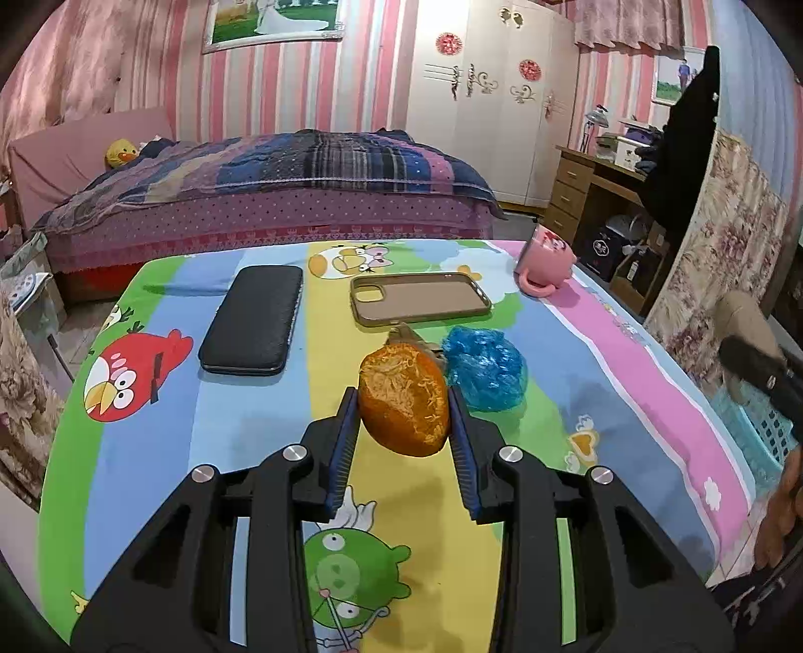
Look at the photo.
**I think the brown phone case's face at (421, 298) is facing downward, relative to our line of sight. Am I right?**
Nope

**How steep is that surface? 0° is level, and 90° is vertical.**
2°

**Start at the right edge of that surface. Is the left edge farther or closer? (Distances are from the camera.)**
Closer

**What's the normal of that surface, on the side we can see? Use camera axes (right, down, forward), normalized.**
[0.12, -0.75, -0.65]

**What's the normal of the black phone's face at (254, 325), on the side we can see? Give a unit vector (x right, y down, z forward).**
[0.15, -0.75, -0.65]

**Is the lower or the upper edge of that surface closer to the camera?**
Lower

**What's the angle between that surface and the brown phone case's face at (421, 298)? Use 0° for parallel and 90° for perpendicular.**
2°

